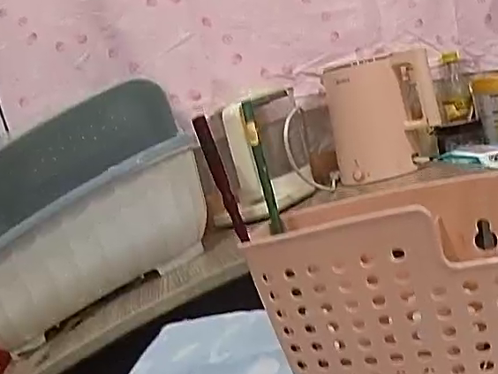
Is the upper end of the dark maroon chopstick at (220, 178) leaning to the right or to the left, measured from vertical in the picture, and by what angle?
21° left
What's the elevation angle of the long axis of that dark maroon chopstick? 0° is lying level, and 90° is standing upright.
88°
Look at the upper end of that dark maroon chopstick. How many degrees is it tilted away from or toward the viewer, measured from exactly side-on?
5° toward
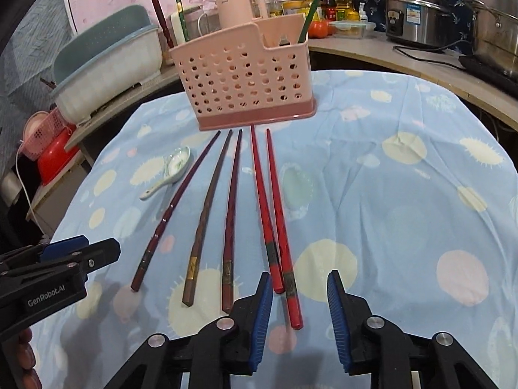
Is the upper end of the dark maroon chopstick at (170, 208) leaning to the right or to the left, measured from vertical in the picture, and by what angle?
28° right
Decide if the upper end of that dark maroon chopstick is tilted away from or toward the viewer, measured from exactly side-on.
Away
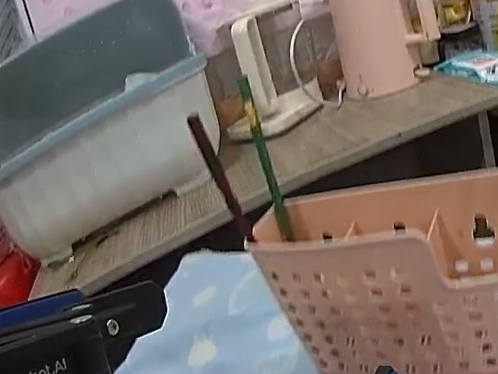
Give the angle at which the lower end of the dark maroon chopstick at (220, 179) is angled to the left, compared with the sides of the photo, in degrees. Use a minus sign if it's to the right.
-25
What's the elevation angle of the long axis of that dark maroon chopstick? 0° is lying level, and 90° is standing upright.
89°
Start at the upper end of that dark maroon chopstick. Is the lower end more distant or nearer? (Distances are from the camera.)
More distant
